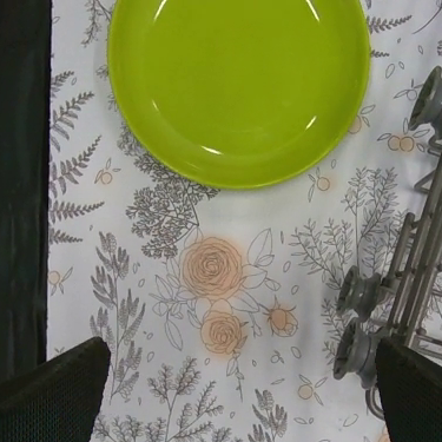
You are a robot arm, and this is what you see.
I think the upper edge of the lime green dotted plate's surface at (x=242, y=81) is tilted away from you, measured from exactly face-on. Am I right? yes
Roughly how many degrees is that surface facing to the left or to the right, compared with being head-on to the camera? 0 deg
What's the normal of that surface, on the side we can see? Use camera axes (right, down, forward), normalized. [-0.04, -0.10, -0.99]
